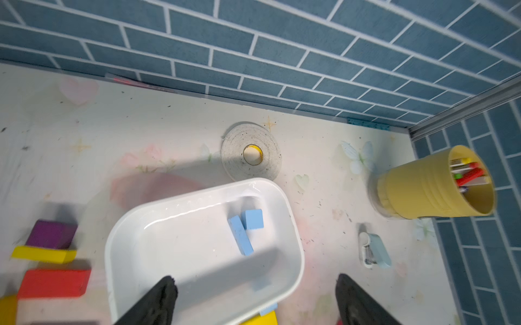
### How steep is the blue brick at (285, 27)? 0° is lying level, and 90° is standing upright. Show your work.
Ends: left (219, 8); right (351, 44)
Axis, right to left (right, down, forward): x=-0.95, y=-0.03, z=-0.32
Up: x=0.34, y=-0.32, z=-0.88
Result: 2 degrees

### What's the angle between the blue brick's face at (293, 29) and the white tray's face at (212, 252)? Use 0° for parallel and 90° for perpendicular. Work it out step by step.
Normal (right, down, forward): x=0.07, y=0.96, z=-0.28
Other normal: x=0.35, y=-0.33, z=-0.88
Result: 88 degrees

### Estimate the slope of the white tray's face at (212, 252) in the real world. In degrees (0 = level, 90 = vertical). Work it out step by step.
Normal (right, down, forward): x=0.35, y=-0.33, z=-0.88
Up: x=0.34, y=-0.32, z=-0.88
Result: 1 degree

